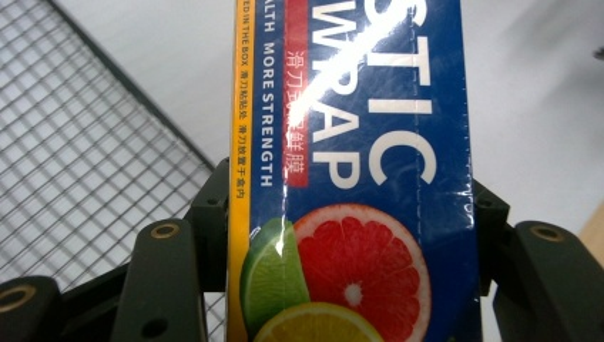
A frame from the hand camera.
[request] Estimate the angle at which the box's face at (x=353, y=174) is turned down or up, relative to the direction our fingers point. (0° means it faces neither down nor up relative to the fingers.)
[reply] 25 degrees up.
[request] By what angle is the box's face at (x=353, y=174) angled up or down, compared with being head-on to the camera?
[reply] 7 degrees up.
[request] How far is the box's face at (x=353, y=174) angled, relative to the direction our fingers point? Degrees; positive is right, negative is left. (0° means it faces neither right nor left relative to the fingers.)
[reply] -1
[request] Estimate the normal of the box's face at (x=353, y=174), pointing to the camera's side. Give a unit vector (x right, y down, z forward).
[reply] [-0.02, -0.13, -0.99]
